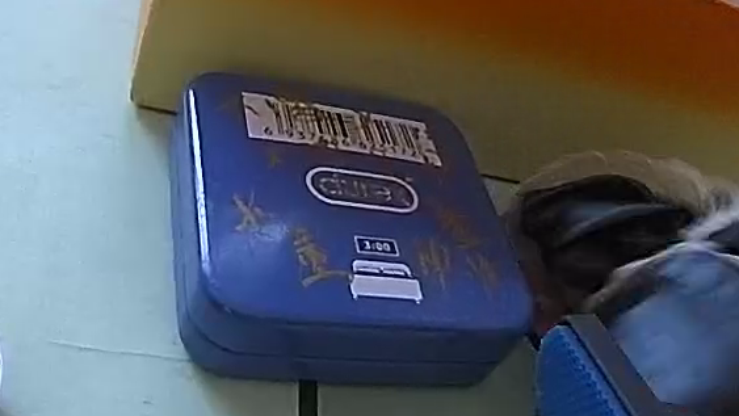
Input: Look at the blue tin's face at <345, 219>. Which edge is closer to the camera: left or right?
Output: Left.
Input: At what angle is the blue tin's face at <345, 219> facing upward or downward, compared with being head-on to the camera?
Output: Up by 43 degrees.
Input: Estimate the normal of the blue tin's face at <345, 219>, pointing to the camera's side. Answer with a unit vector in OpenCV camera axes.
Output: x=0.35, y=-0.65, z=-0.67
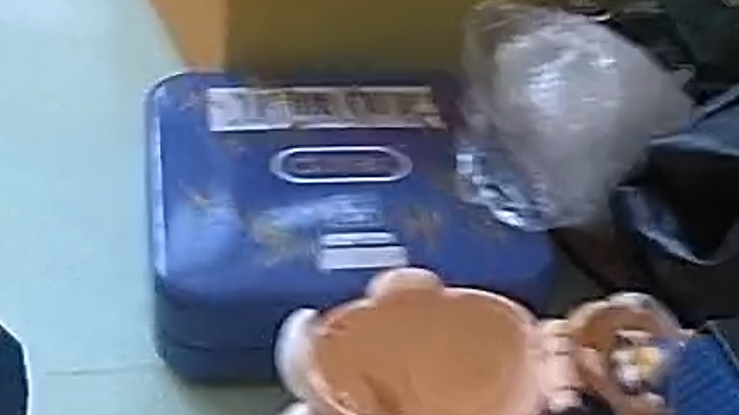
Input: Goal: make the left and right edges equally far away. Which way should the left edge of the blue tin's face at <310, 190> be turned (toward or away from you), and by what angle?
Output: Turn it away from me by 6 degrees.
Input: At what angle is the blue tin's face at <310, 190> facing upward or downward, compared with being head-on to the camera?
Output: Up by 50 degrees.
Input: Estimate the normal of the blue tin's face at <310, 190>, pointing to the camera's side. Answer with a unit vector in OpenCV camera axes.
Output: x=0.10, y=-0.76, z=-0.64
